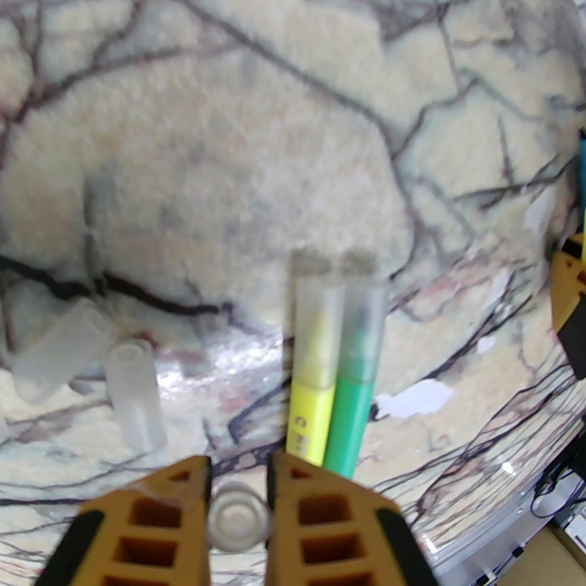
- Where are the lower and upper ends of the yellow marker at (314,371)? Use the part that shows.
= (302,464) and (322,276)
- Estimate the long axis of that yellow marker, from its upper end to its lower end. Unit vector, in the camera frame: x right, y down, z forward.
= x=-0.04, y=0.95, z=0.31
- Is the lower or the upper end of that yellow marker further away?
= lower
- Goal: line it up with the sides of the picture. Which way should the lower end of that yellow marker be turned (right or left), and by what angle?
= turn it right by 6 degrees
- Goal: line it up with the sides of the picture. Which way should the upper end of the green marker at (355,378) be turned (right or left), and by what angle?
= turn it left by 10 degrees
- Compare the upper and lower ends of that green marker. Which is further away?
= lower
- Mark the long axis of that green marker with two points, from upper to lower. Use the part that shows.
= (369,278) and (336,476)
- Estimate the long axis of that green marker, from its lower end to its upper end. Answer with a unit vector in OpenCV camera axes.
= x=0.03, y=-0.92, z=-0.39
